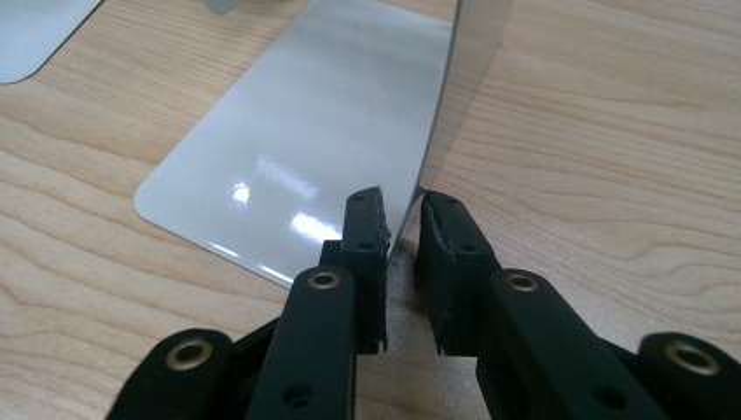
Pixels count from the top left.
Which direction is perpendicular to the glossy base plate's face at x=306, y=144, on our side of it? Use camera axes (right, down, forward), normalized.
[0.01, -0.51, -0.86]
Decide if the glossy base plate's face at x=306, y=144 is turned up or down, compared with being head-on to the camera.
Up.
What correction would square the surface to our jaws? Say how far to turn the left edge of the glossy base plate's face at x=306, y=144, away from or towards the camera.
0°.
